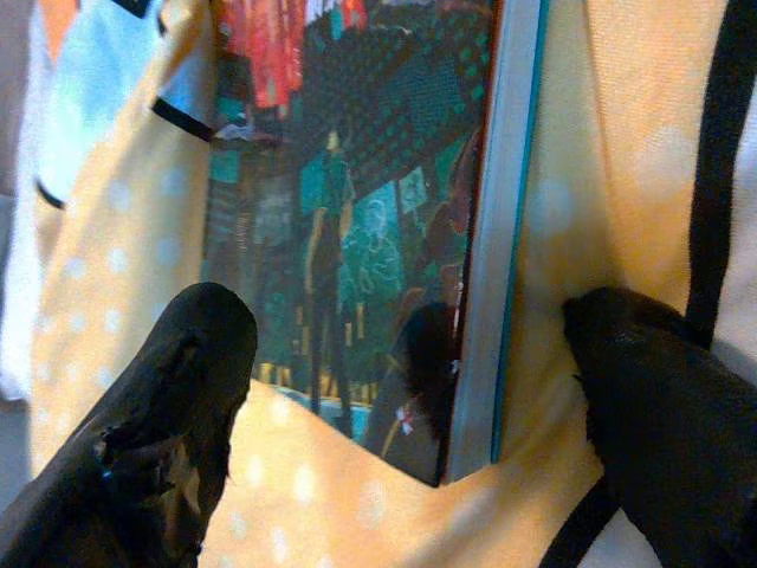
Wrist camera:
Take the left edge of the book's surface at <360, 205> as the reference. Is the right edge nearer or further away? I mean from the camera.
Nearer.
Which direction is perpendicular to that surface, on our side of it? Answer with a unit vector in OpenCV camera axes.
(-0.76, -0.03, -0.65)
